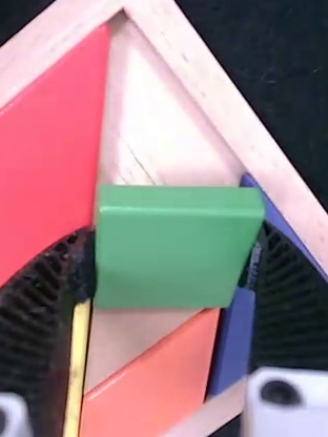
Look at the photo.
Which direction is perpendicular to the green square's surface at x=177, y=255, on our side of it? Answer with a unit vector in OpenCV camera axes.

x=0.09, y=0.63, z=-0.77

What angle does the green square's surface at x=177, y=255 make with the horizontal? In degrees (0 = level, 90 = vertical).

20°.

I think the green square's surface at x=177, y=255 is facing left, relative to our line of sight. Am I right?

No.

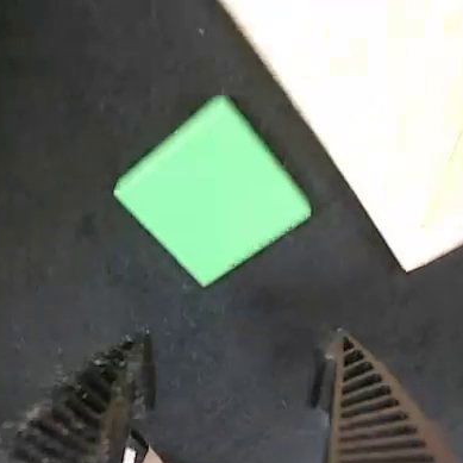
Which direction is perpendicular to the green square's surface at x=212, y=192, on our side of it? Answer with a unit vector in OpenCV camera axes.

x=0.08, y=0.40, z=-0.91

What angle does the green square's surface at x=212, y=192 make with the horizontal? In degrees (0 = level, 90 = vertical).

4°.

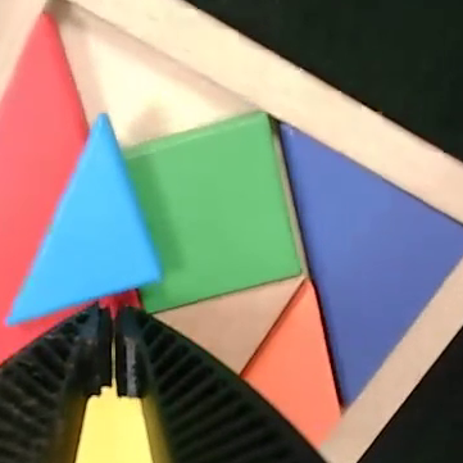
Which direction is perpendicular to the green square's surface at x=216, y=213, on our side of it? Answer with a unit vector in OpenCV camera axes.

x=0.11, y=0.24, z=-0.96

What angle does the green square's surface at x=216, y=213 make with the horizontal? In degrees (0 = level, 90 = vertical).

2°.

